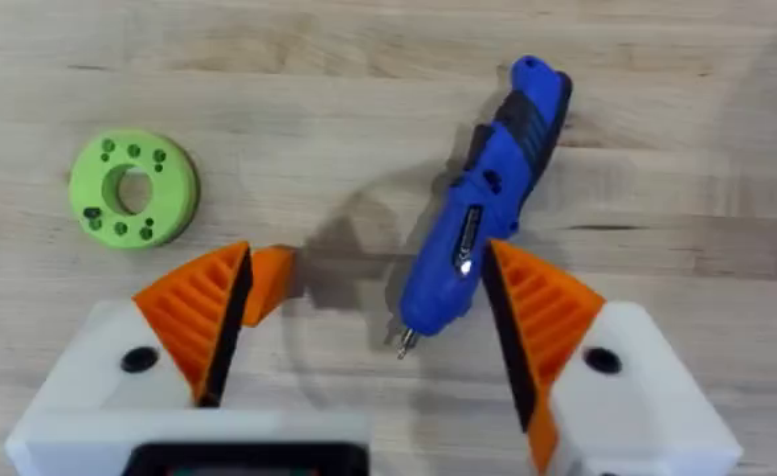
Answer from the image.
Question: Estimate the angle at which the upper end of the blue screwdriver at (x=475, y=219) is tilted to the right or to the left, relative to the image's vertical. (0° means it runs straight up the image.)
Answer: 29 degrees right

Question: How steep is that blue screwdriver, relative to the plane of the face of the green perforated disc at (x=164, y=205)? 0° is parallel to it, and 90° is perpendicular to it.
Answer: 3 degrees

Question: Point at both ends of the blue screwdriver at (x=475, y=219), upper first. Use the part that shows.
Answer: (x=558, y=67) and (x=399, y=357)

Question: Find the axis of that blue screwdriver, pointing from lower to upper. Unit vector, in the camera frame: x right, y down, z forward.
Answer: [0.48, -0.88, 0.03]

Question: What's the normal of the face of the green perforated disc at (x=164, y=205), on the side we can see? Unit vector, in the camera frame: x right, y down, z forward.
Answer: [0.03, 0.05, -1.00]

